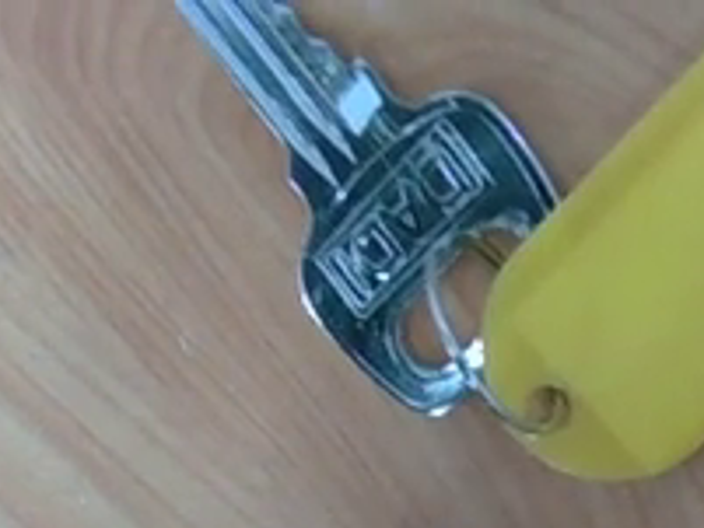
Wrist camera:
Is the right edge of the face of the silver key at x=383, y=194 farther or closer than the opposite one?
Closer
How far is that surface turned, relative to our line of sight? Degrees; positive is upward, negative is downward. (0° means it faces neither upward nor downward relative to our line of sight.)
-4
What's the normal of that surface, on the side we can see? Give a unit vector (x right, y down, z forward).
[-0.44, 0.10, -0.89]
